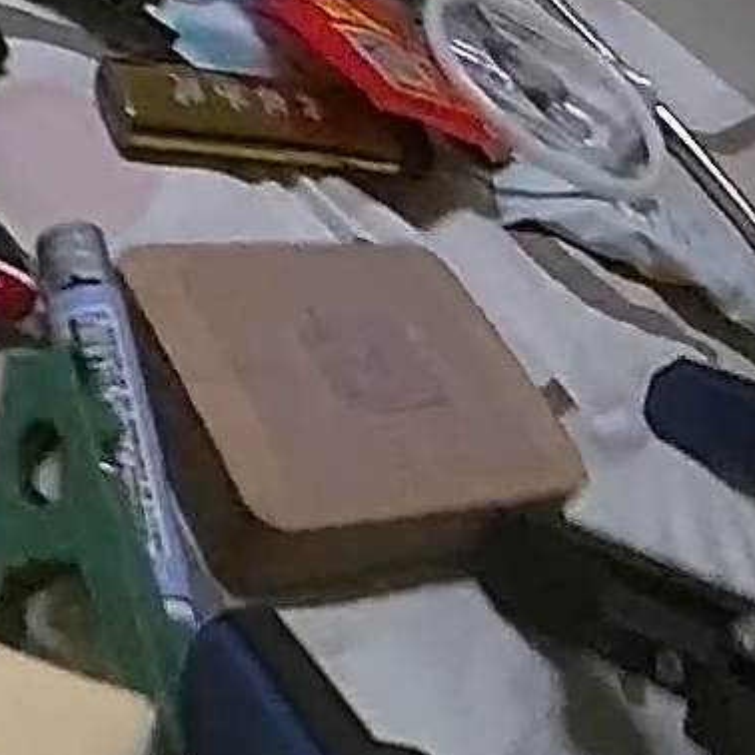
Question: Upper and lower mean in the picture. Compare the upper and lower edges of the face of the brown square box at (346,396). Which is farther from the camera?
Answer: Upper

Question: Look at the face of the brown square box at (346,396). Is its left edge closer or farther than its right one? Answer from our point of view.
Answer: Closer

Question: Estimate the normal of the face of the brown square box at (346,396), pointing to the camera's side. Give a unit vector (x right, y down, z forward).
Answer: x=0.47, y=-0.69, z=-0.56

